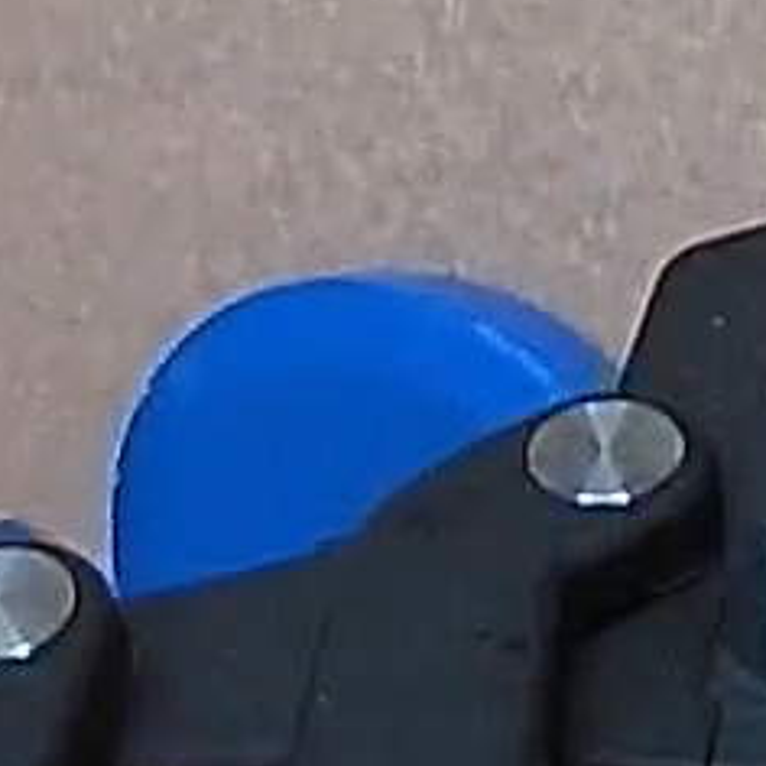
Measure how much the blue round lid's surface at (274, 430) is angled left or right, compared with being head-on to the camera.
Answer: 34° left.
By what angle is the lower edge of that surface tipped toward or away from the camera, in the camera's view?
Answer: 4° away.
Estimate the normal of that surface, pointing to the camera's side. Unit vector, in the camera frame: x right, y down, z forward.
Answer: (-0.51, 0.05, -0.86)
